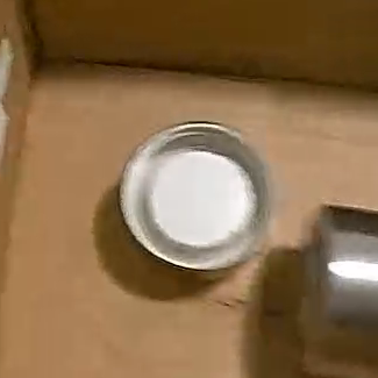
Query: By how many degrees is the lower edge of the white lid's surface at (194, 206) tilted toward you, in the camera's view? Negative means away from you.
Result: 18
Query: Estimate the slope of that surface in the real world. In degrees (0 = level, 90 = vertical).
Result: 3°
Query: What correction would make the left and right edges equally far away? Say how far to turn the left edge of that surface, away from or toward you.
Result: turn it 5° away from me
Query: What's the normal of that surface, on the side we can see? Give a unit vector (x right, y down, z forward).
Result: (0.08, -0.33, -0.94)
